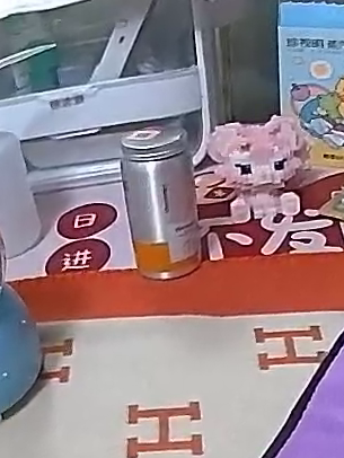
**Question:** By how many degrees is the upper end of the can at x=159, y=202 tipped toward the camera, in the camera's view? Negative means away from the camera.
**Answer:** 22

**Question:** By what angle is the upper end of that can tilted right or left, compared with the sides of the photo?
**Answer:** Left by 7°.

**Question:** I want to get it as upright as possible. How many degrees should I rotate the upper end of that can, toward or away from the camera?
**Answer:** Turn it toward the camera by 6°.

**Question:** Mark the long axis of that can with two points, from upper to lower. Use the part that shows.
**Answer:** x=149, y=126 and x=169, y=280

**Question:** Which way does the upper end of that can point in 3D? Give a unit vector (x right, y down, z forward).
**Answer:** x=-0.12, y=-0.90, z=-0.41

